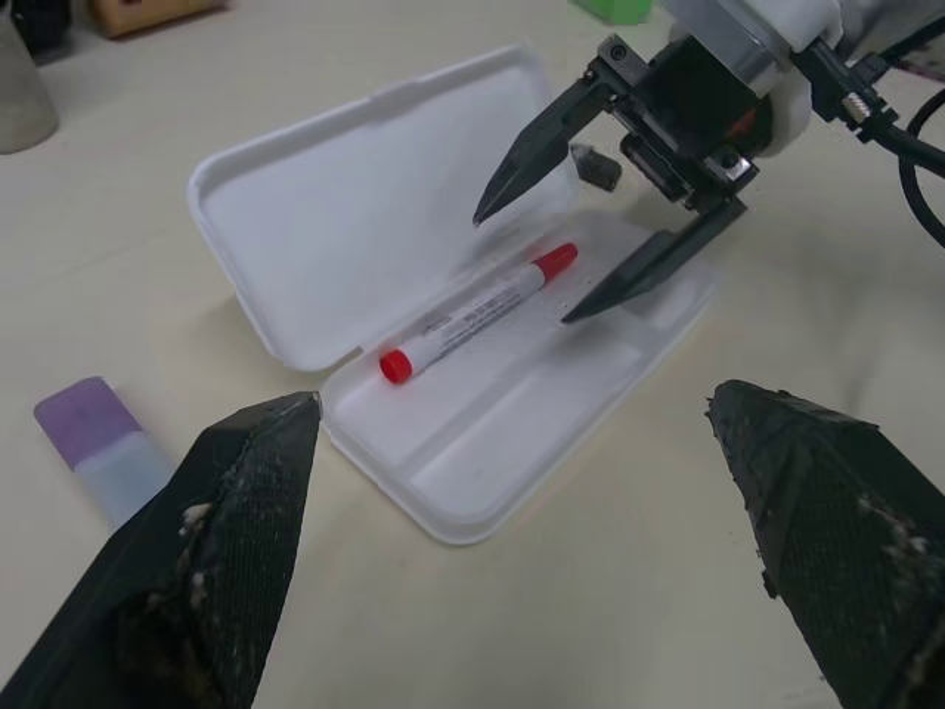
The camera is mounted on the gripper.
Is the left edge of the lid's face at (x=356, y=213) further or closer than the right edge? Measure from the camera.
Closer.
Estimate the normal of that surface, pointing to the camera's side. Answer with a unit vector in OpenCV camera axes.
(0.63, 0.09, -0.77)
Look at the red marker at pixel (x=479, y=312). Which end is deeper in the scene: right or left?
Right.
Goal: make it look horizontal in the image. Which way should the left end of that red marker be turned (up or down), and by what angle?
Turn it up by 34°.
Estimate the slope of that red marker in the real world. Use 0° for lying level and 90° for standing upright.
1°.
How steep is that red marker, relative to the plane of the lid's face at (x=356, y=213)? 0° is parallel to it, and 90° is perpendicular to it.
1°.
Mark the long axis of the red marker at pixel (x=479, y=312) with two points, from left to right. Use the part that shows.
(x=385, y=376) and (x=575, y=247)
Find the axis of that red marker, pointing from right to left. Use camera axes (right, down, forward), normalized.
(-0.71, 0.51, -0.48)
